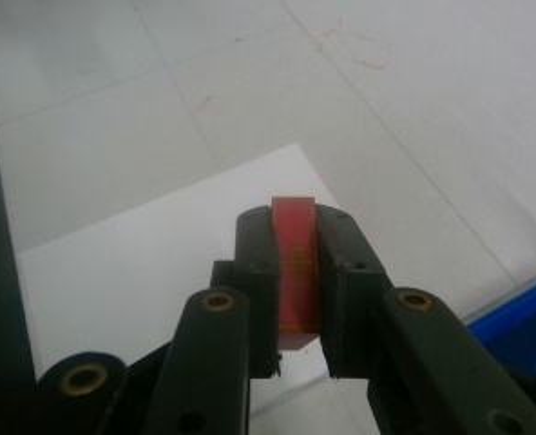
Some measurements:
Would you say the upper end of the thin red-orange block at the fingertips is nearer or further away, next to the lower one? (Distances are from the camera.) further away
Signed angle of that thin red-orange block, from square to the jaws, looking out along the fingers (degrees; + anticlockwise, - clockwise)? 0
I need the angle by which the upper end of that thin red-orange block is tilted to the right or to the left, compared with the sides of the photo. 3 degrees left
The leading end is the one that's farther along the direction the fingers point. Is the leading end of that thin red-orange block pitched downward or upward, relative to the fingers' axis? up
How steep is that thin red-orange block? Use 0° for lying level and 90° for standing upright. 3 degrees
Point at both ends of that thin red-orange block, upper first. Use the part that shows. (294, 197) and (301, 349)
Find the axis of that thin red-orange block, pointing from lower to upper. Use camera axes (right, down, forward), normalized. x=-0.01, y=-0.90, z=0.43
